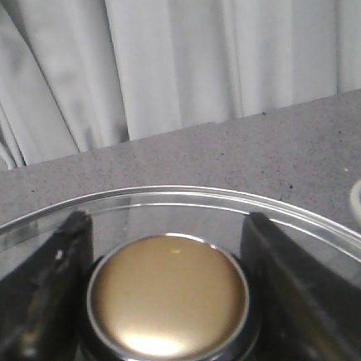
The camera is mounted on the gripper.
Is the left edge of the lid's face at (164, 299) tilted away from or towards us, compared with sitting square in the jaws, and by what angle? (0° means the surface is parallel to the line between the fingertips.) away from us by 3°
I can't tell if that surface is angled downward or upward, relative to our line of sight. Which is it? upward
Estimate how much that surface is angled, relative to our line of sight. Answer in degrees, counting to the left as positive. 1
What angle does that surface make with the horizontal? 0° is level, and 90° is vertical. 9°
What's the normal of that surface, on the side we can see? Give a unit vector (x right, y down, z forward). [0.00, -0.81, -0.59]
